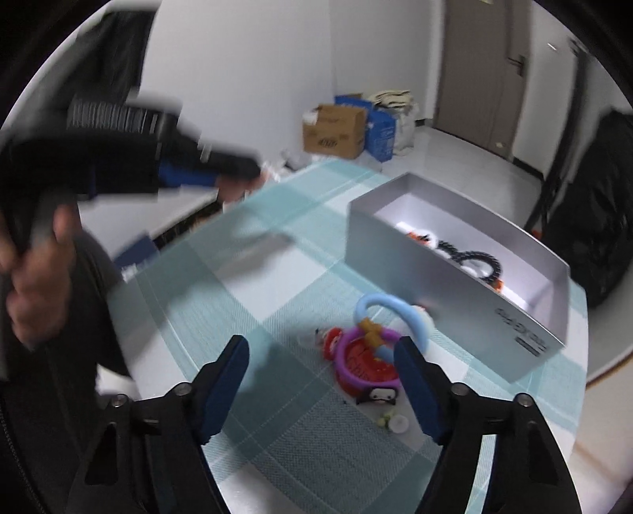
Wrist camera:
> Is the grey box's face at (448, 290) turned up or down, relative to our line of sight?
Down.
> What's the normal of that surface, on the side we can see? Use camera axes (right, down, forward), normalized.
[-0.73, 0.49, -0.48]
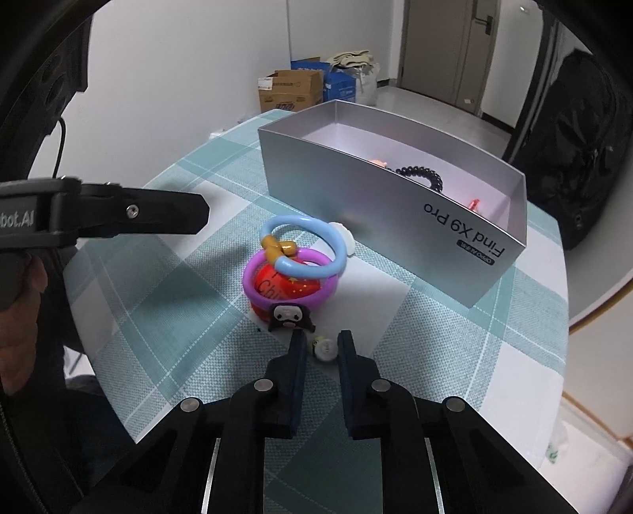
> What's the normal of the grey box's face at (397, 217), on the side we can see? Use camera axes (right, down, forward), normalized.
[-0.63, 0.62, -0.47]
